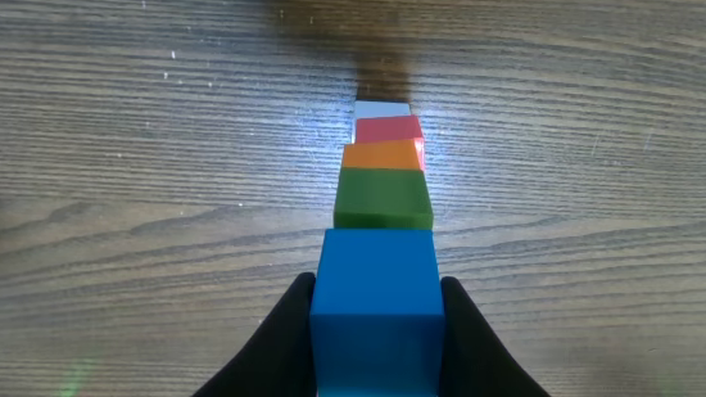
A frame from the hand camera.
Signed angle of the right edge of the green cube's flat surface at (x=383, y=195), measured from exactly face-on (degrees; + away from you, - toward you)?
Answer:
0
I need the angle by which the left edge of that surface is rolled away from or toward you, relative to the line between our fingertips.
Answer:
1° away
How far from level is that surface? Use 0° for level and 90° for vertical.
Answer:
85°
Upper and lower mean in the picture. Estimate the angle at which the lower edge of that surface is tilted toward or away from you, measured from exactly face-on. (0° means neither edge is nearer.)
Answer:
57° toward
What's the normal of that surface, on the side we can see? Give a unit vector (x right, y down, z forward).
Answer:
(-0.03, -0.84, -0.55)
